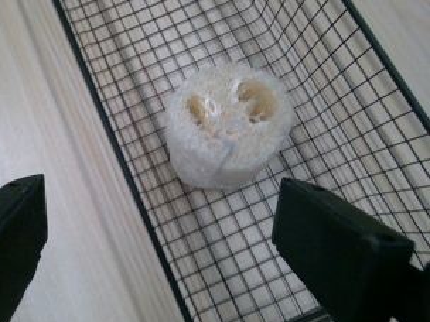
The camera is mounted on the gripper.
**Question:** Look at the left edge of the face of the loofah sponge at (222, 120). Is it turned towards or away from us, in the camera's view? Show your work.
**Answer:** Normal (right, down, forward): (0.15, -0.39, -0.91)
Result: towards

